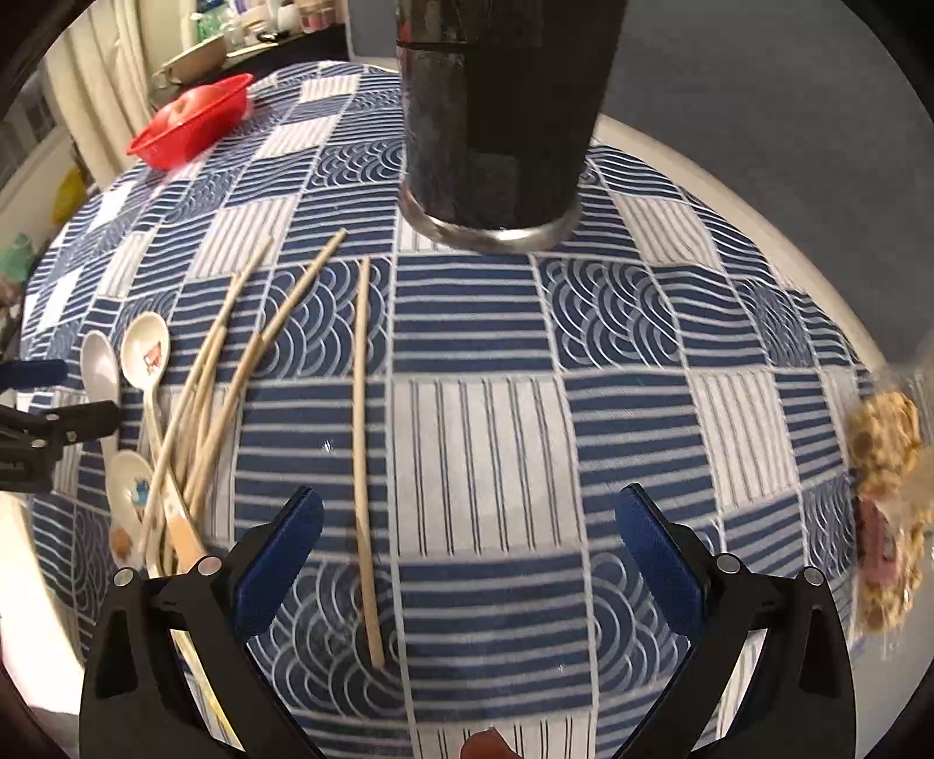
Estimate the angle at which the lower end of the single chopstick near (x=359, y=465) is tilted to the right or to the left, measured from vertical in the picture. 2° right.
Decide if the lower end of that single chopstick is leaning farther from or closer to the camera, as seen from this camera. Closer.
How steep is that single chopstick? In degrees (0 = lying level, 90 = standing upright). 1°.
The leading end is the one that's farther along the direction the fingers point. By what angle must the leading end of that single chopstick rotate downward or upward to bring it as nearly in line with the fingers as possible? Turn it 53° down.
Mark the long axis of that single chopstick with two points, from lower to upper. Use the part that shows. (x=379, y=669) and (x=366, y=258)
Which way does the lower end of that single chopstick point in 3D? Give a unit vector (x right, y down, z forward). [0.10, 0.91, -0.40]
